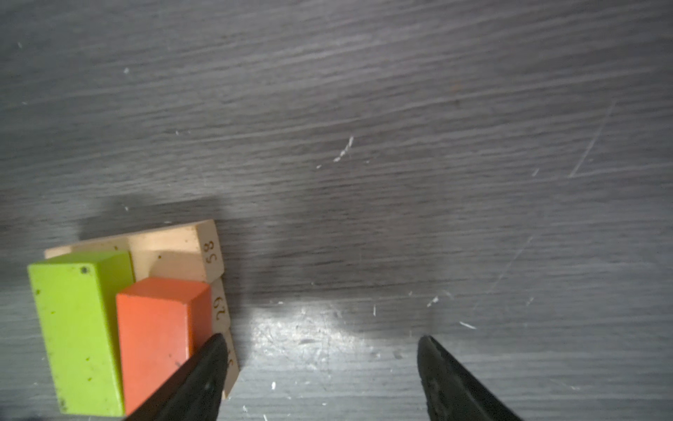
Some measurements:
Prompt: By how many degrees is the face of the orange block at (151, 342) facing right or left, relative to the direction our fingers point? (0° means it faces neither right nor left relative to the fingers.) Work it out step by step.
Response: Normal (right, down, forward): [-0.09, 0.08, -0.99]
Fingers: [-0.05, -0.45, 0.89]
Result: left by 9°

